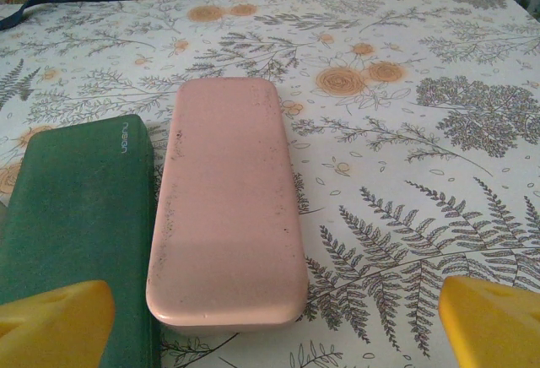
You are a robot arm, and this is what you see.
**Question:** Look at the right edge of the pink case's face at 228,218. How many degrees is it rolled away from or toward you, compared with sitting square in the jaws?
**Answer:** 1° toward me

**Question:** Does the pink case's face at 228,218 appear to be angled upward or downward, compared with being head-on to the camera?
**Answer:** upward

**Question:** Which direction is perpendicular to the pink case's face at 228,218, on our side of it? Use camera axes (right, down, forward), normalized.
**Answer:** (-0.04, -0.60, -0.80)

